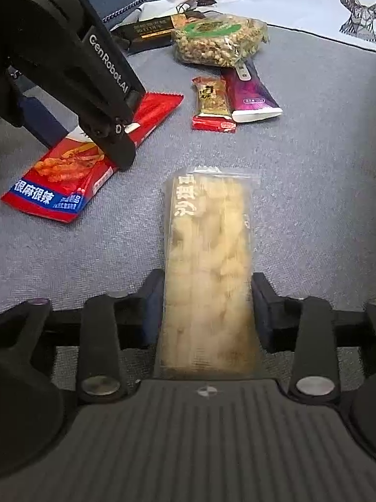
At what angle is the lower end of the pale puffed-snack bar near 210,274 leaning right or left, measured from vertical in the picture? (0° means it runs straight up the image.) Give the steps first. Ends: lower 209,379; upper 211,168
Result: 0°
